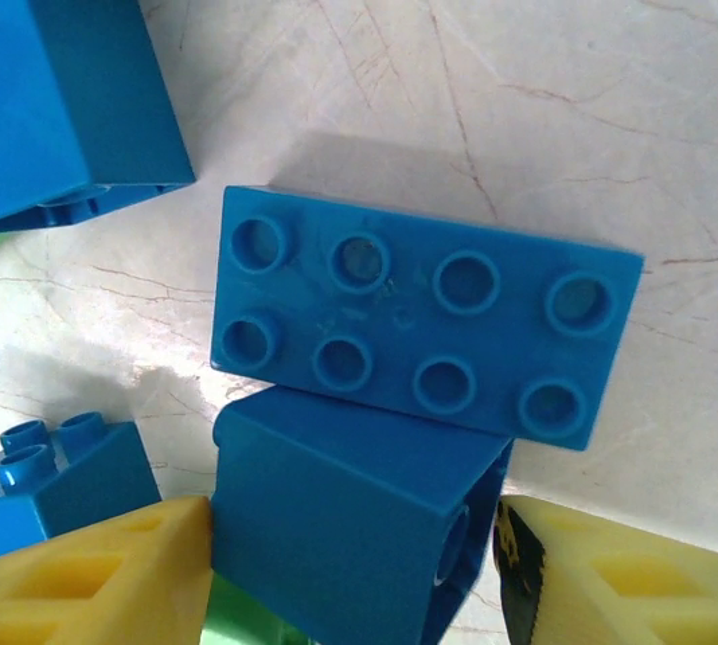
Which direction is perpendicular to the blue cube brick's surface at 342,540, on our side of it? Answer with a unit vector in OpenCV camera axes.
(-0.45, 0.17, -0.88)
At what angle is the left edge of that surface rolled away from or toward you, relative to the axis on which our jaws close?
away from me by 28 degrees
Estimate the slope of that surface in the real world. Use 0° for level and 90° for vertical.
17 degrees
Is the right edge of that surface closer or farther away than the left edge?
closer
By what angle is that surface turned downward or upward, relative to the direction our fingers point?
upward by 16 degrees
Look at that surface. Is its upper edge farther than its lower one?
no
